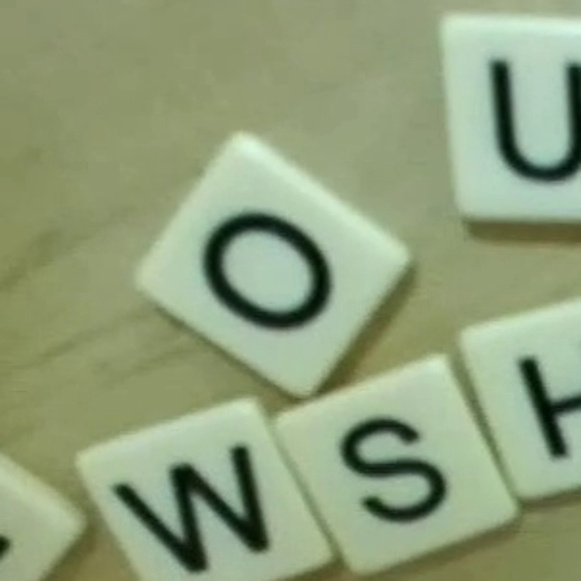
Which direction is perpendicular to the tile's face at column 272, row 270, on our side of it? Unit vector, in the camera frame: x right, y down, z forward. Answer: x=-0.24, y=0.18, z=-0.95
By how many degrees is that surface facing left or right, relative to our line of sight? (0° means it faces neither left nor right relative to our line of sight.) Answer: Left by 15 degrees.
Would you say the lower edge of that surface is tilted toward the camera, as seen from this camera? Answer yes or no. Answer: No.
